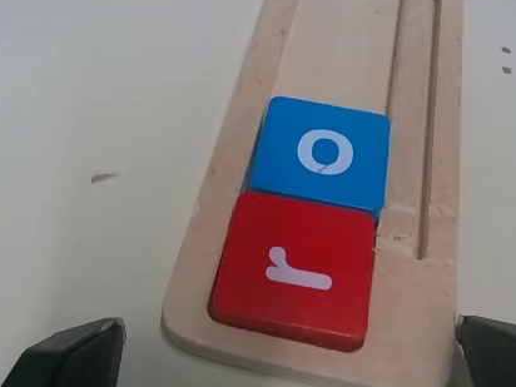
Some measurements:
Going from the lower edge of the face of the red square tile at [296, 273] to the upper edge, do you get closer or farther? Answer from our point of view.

farther

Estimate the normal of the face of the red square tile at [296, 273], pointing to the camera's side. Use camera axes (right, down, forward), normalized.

x=0.07, y=-0.60, z=-0.80

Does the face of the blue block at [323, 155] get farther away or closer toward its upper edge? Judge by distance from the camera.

farther away

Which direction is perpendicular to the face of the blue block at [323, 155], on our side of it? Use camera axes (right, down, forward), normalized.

x=0.07, y=-0.63, z=-0.77

